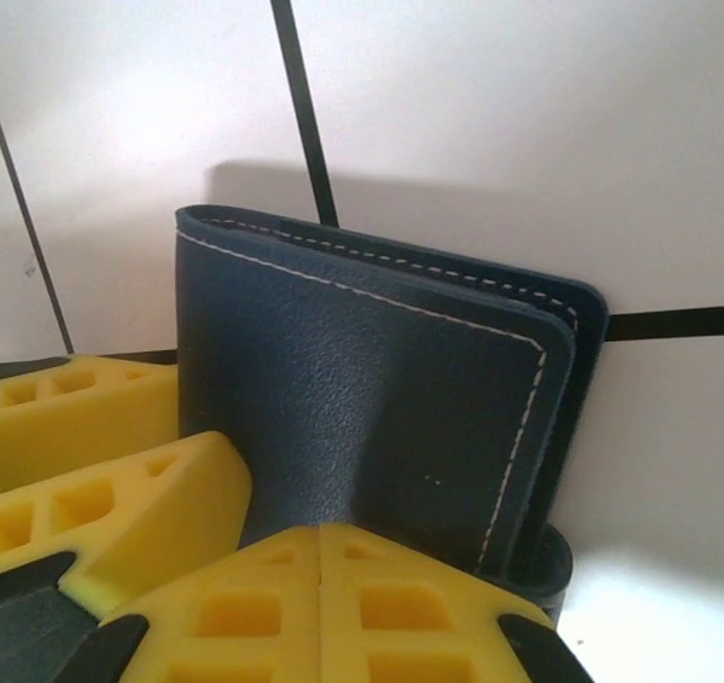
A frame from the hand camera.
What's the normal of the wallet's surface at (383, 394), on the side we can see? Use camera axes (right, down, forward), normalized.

(-0.47, 0.25, -0.85)

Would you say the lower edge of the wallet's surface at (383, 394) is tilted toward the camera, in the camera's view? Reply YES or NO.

NO

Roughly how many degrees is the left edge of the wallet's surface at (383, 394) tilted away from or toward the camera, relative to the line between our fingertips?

33° away

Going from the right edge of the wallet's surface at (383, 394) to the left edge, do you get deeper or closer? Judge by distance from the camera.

deeper

